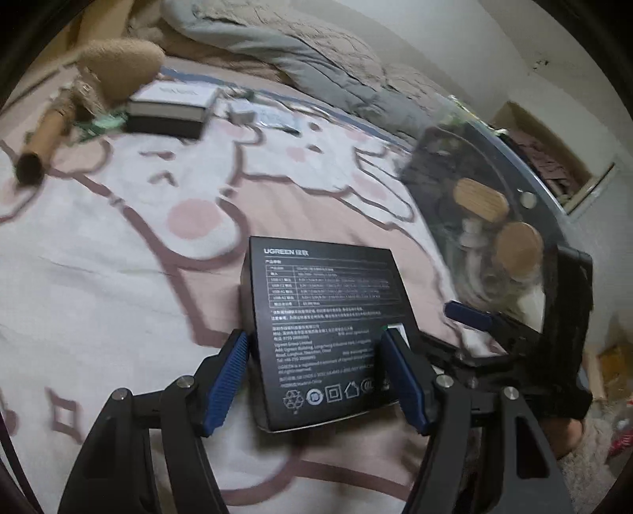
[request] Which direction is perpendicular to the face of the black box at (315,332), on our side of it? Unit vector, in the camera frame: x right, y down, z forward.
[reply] [0.36, -0.59, -0.73]
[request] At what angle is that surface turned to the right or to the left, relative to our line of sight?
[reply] 22° right
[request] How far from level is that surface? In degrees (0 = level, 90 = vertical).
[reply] 4°
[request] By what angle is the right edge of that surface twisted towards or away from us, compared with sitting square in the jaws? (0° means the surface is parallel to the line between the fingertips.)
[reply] 20° away
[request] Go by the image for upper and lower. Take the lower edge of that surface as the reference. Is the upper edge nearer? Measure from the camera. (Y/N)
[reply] N
